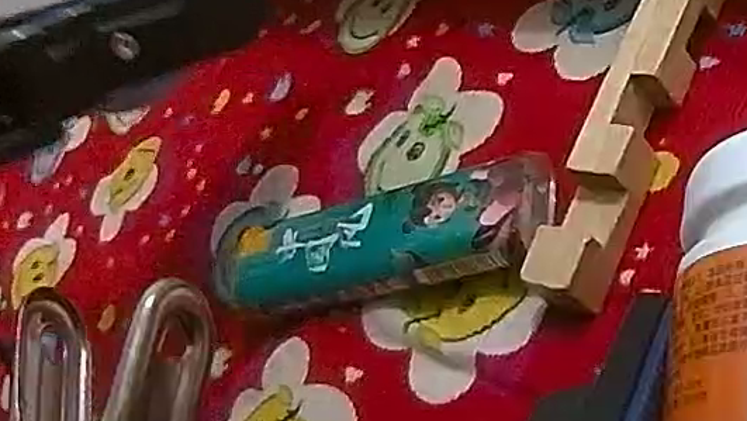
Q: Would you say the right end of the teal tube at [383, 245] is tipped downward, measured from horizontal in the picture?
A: No
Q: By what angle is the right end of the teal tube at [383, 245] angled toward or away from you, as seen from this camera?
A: 38 degrees toward
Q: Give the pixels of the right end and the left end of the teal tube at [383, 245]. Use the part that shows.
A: [558, 202] and [211, 286]
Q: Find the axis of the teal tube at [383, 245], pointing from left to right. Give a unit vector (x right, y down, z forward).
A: x=0.78, y=-0.21, z=-0.59
